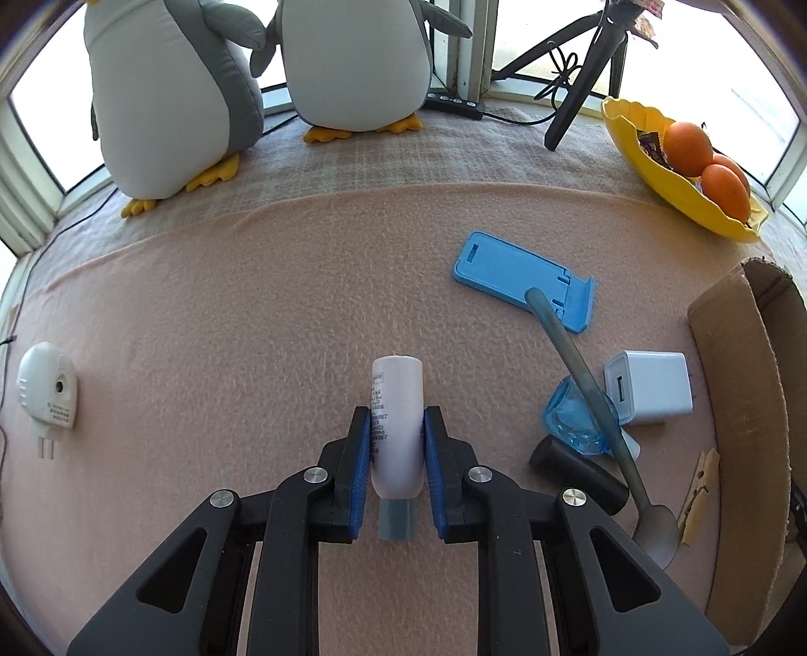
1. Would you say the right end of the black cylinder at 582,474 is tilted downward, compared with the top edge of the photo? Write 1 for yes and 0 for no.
1
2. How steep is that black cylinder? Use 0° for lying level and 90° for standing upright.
4 degrees
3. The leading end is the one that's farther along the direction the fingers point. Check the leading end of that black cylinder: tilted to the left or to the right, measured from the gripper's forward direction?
to the left
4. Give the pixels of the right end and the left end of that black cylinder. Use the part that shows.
626,502 and 536,446
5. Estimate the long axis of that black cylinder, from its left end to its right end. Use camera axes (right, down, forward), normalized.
x=0.80, y=0.50, z=-0.33
